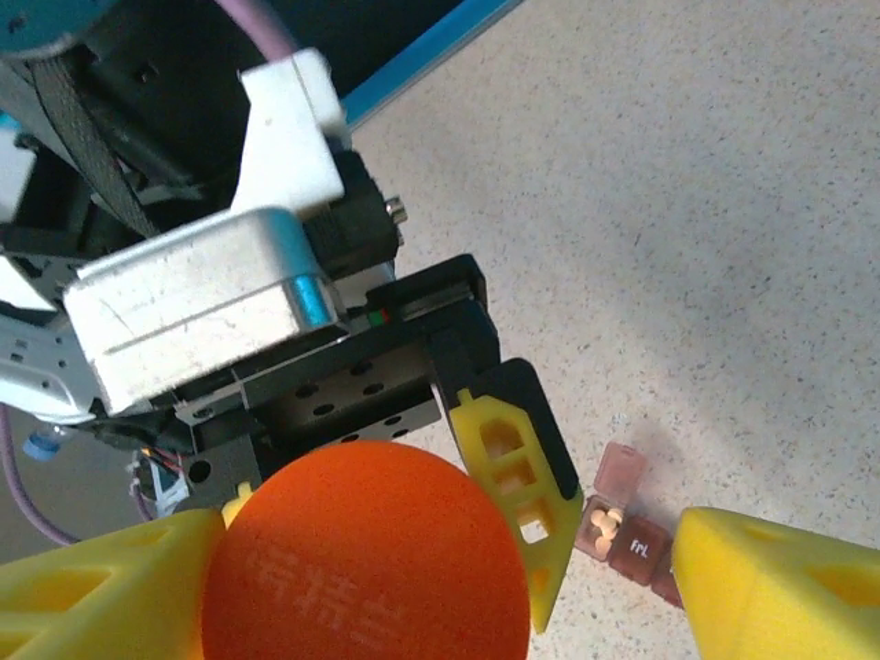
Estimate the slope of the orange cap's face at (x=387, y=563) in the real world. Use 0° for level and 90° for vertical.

26°.

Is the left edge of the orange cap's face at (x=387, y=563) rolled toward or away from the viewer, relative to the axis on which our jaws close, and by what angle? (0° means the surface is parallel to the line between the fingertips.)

4° toward.

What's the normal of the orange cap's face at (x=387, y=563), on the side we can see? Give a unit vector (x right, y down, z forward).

[0.05, -0.39, -0.92]

